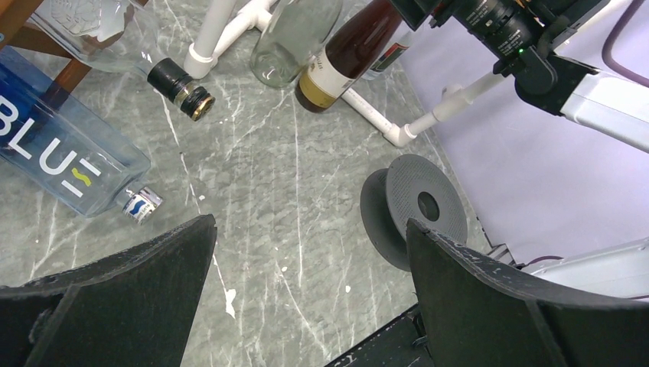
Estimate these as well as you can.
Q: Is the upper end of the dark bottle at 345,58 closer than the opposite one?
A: Yes.
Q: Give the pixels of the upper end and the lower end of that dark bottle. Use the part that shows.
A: 393,6 and 302,105
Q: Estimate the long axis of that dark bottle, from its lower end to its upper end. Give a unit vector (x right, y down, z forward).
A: [0.61, -0.47, -0.64]
